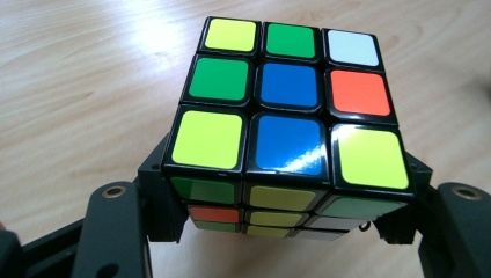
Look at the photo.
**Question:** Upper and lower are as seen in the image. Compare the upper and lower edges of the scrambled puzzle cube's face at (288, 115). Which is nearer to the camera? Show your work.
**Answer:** Normal (right, down, forward): (0.01, -0.51, -0.86)
Result: the lower edge

